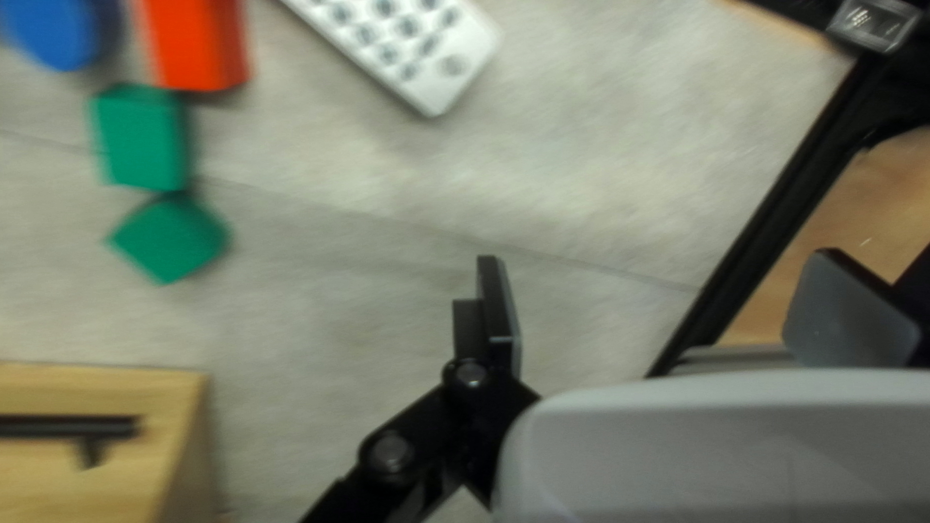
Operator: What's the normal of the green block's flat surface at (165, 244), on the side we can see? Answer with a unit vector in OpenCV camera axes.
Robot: (0.14, 0.55, -0.82)
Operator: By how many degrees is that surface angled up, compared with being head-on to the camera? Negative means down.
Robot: -33
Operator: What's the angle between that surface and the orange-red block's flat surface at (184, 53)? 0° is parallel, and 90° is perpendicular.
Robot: 2 degrees
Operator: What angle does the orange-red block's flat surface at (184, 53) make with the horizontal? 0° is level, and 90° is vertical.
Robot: 2 degrees
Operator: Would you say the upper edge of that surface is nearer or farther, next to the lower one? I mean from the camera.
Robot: nearer
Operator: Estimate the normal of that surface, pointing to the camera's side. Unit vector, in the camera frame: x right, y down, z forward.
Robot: (0.14, 0.57, -0.81)
